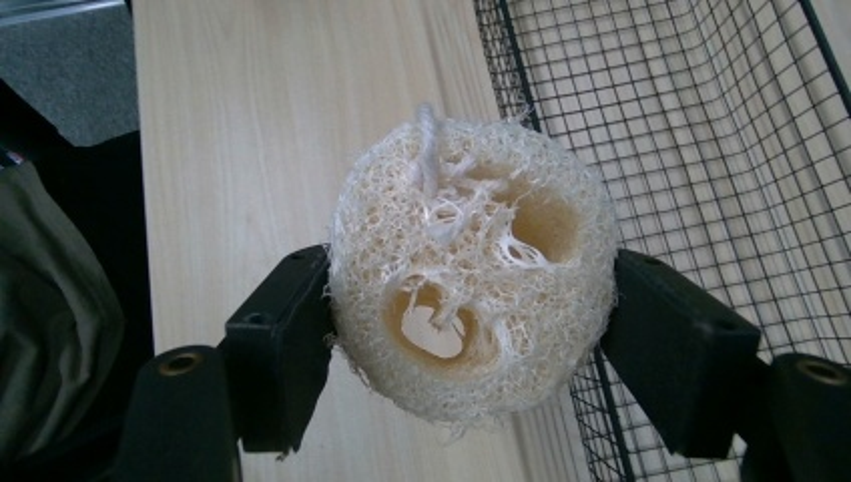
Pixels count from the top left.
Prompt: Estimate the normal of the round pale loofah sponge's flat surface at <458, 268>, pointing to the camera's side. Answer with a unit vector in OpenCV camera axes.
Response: (0.03, 0.01, -1.00)

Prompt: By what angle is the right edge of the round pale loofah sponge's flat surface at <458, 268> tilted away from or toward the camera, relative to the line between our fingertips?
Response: away by 1°

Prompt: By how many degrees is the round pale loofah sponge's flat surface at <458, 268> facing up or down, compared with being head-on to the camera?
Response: down by 4°

